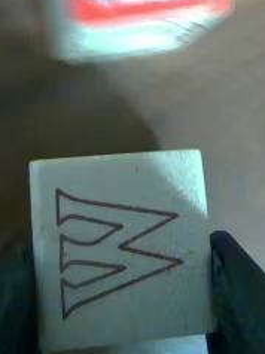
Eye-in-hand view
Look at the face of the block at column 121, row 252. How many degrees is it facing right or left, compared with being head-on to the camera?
right by 4°
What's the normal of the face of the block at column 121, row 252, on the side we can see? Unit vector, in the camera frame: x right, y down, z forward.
(0.10, 0.01, -1.00)
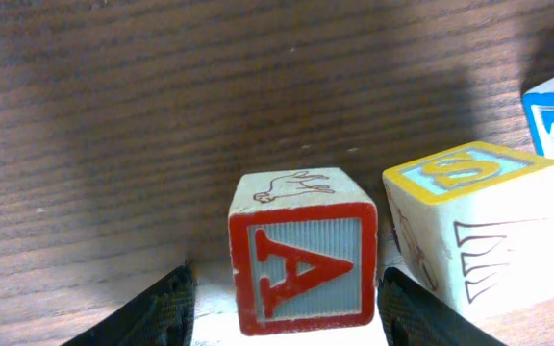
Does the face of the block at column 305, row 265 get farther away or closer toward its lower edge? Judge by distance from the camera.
farther away
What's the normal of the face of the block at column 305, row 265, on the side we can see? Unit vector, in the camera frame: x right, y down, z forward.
(0.03, 0.23, -0.97)
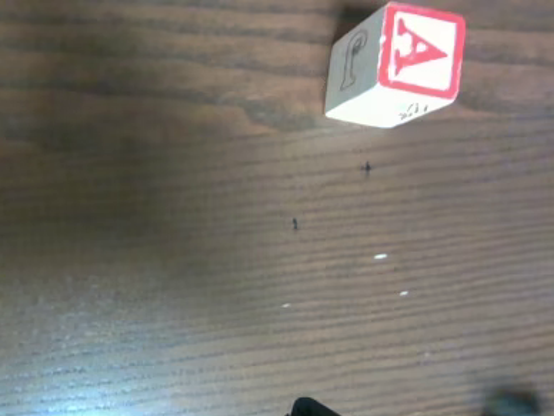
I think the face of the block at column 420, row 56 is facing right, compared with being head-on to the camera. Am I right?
yes
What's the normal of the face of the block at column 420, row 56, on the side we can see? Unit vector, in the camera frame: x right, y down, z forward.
(0.44, -0.09, -0.89)
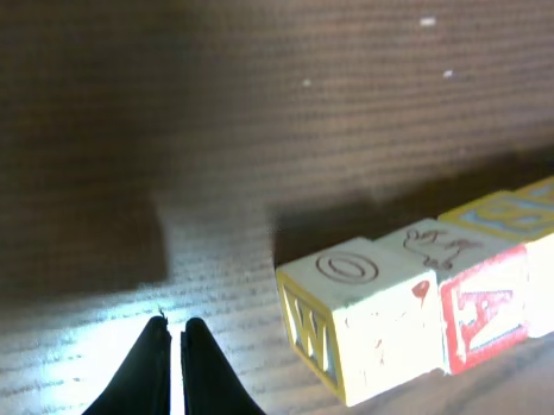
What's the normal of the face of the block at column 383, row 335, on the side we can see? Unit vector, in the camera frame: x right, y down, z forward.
(0.43, 0.21, -0.88)
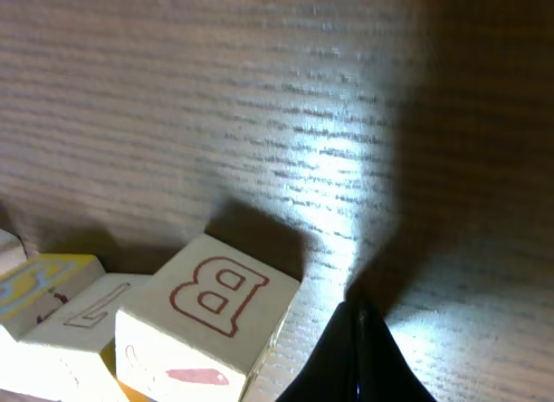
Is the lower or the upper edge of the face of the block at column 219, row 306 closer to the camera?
the lower edge
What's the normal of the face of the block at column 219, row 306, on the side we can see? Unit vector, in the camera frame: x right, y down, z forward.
(0.19, -0.74, -0.64)
